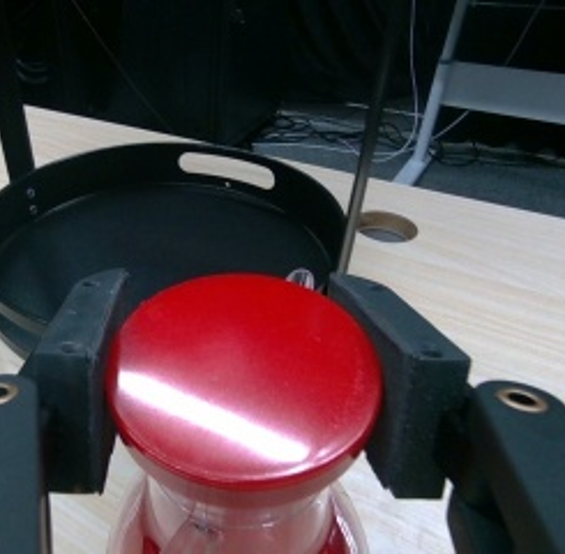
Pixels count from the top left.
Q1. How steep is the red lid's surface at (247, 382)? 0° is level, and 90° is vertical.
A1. 2°

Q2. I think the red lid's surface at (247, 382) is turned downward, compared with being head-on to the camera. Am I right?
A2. no

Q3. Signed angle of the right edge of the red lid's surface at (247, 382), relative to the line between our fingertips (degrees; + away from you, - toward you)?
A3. -2

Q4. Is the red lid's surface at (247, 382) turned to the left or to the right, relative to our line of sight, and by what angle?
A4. 5° right

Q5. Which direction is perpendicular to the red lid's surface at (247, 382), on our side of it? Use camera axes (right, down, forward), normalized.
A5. x=0.11, y=-0.78, z=-0.62

